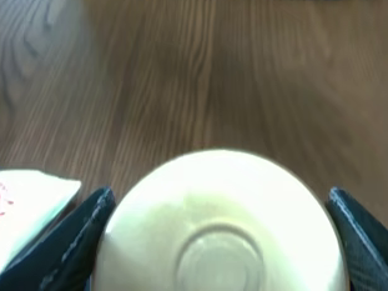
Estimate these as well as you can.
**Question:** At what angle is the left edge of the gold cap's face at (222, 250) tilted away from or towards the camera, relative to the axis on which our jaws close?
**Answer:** towards by 1 degree

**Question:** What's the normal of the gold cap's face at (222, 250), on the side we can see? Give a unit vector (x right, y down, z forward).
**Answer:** x=-0.04, y=-0.18, z=-0.98

